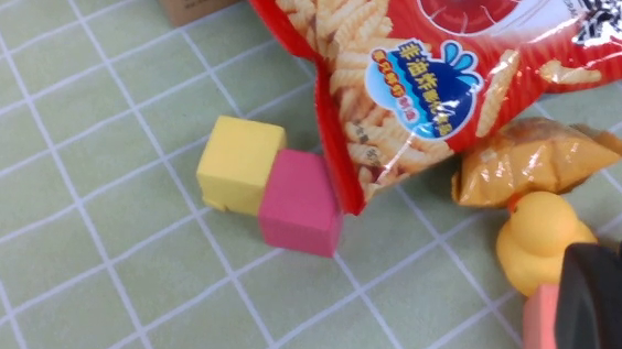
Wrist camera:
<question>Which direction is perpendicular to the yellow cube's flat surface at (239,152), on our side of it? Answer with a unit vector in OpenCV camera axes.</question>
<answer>(-0.07, -0.47, -0.88)</answer>
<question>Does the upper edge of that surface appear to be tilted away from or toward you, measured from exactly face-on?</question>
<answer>away</answer>
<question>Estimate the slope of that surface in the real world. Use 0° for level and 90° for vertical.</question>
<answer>1 deg</answer>
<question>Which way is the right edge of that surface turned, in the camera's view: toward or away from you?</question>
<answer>toward</answer>
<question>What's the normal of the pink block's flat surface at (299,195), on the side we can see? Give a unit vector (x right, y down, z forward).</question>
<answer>(-0.08, -0.46, -0.89)</answer>
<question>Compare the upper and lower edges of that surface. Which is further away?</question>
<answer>upper</answer>
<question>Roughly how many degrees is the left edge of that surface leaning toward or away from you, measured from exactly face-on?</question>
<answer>away by 6 deg</answer>
